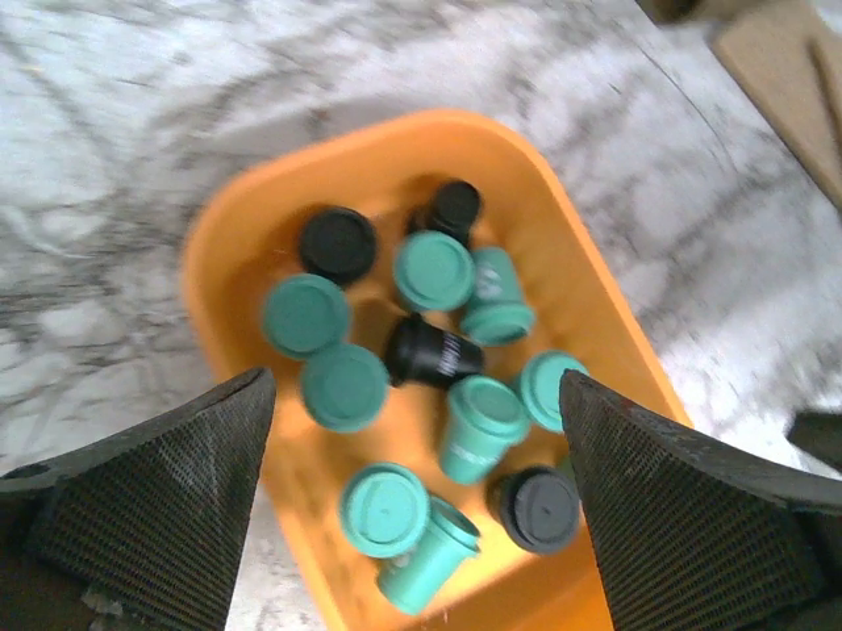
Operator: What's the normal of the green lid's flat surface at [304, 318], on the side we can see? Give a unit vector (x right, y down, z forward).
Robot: x=0.20, y=-0.12, z=-0.97
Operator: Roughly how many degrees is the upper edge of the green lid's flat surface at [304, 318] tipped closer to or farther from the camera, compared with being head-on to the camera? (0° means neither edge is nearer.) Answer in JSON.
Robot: {"direction": "farther", "degrees": 6}
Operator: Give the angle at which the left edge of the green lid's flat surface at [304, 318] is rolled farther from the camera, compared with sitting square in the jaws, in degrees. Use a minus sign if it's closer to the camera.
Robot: -12
